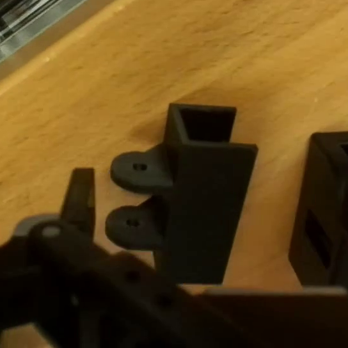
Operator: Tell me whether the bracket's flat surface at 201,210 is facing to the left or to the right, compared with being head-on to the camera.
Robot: to the right
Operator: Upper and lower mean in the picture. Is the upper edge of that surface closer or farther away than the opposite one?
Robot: closer
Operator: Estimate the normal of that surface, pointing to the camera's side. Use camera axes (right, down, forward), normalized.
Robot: [0.13, 0.56, -0.82]
